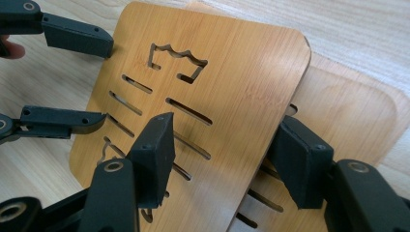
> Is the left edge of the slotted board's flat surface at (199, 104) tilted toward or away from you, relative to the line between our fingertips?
Away
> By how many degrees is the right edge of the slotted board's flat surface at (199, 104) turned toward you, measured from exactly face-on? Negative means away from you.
31
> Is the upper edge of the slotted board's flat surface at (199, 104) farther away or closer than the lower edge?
Farther away
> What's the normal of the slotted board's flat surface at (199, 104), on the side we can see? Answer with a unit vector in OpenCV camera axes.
[-0.49, -0.12, -0.86]
